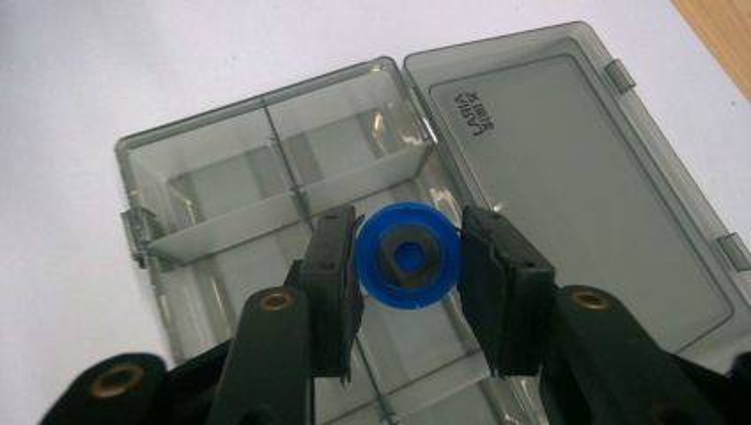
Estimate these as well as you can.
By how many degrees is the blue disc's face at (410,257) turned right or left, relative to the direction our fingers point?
0 degrees.
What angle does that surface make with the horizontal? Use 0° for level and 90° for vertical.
13 degrees.
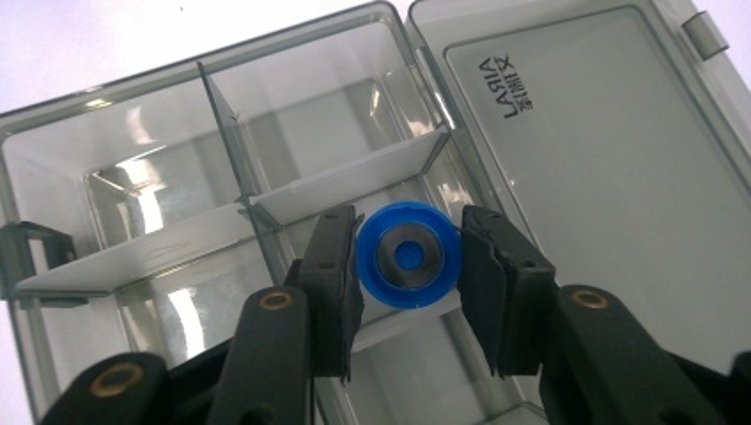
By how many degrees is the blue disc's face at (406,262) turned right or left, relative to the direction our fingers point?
Left by 5 degrees.
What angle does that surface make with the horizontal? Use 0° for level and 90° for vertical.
14 degrees.
